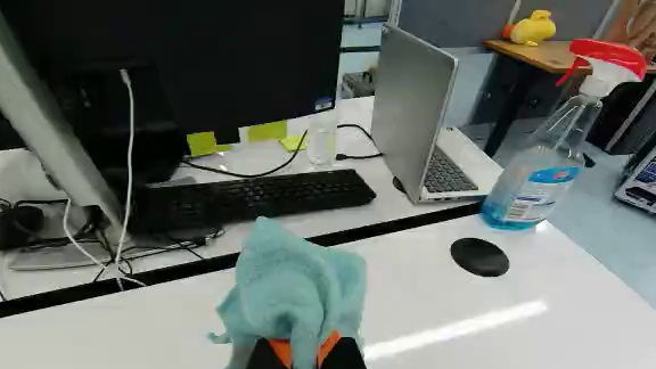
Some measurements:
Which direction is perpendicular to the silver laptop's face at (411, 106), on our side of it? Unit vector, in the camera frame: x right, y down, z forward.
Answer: x=-0.98, y=0.11, z=-0.17
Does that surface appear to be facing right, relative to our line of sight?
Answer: no
